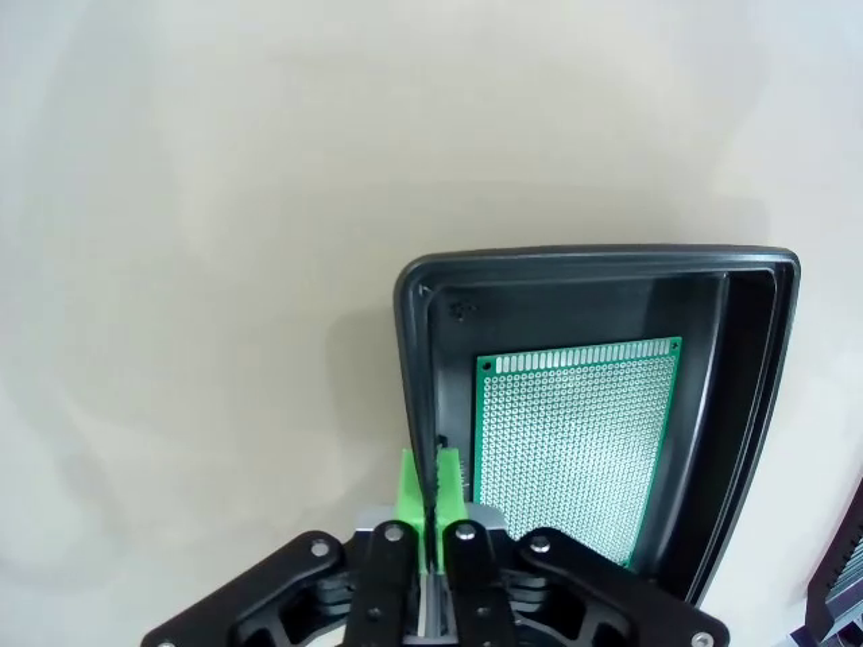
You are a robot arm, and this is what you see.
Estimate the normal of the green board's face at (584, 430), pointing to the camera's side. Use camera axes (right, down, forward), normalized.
[0.18, 0.32, -0.93]
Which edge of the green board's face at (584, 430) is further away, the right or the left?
right
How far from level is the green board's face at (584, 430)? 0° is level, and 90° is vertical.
2°
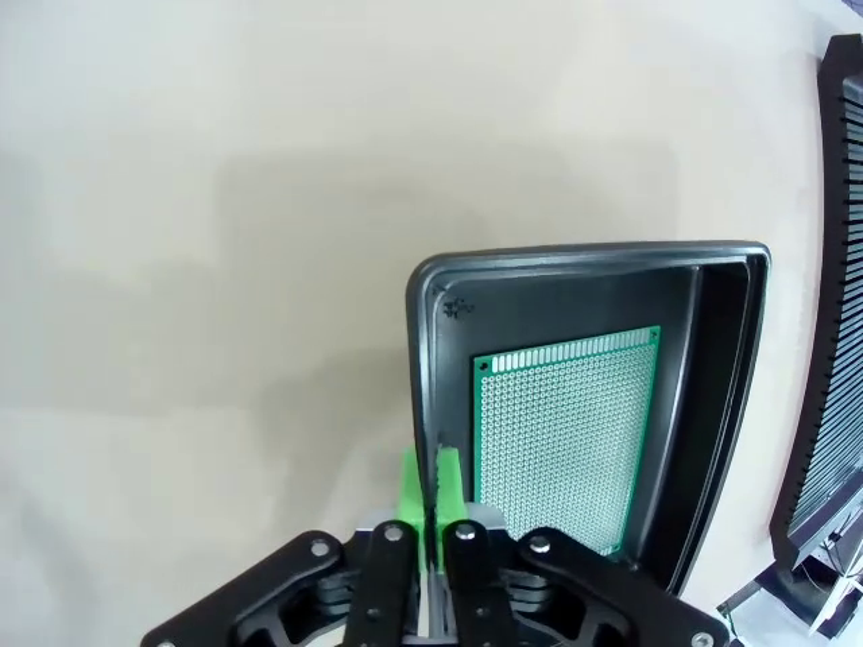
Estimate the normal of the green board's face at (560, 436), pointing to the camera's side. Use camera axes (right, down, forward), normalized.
[0.30, 0.30, -0.91]
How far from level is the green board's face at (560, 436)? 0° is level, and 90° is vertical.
3°
